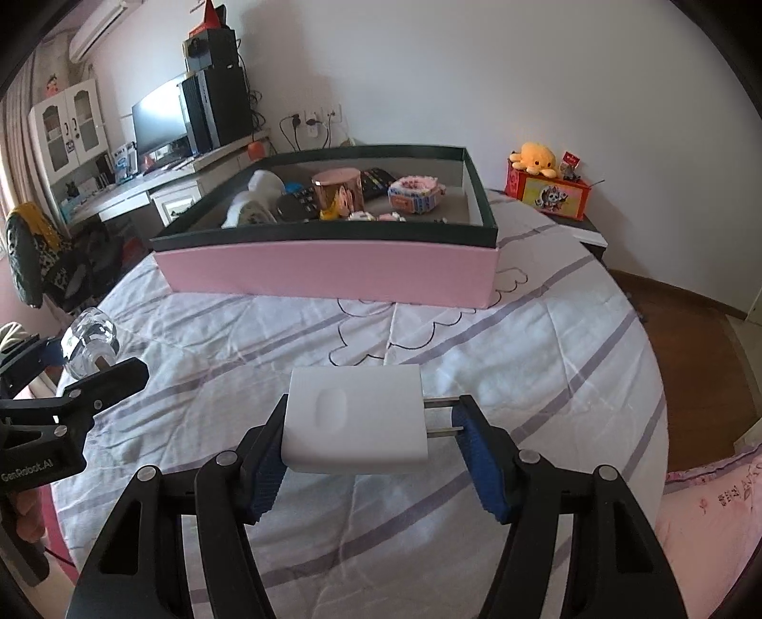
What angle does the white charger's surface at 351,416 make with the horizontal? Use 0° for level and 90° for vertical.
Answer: 6°
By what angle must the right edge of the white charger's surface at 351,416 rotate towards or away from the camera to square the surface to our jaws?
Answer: Turn it away from the camera by 2°
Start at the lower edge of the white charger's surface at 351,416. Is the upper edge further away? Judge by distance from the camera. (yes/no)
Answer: Yes
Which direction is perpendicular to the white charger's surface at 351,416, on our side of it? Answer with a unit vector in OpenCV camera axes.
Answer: x=-0.01, y=-0.67, z=-0.74
